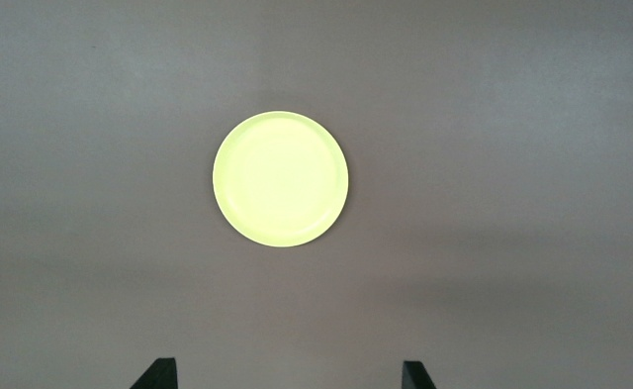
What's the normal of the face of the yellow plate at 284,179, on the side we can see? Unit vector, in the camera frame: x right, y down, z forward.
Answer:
x=-0.02, y=0.11, z=-0.99
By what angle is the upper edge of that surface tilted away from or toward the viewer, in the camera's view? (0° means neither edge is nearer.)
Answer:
Toward by 4°
